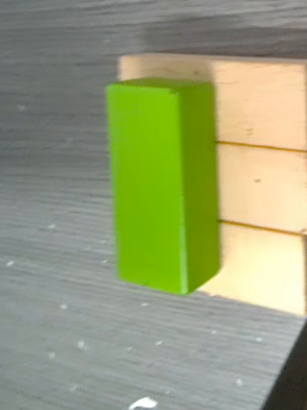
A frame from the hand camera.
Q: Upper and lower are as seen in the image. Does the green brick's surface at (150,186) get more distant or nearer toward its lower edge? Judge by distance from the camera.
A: More distant
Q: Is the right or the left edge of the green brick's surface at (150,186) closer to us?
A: The right edge
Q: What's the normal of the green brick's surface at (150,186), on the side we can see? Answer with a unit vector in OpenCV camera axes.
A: [-0.72, 0.30, -0.63]
